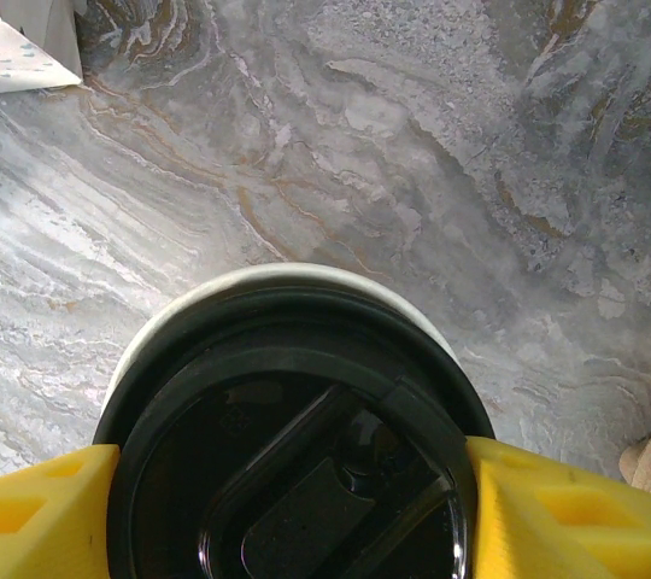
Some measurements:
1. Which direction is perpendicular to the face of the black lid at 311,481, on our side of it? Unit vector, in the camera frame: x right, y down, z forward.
(0.00, 0.01, -1.00)
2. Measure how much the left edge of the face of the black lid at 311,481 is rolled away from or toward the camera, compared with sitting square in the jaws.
5 deg away
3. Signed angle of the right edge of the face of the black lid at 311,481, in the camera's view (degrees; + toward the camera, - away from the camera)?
2
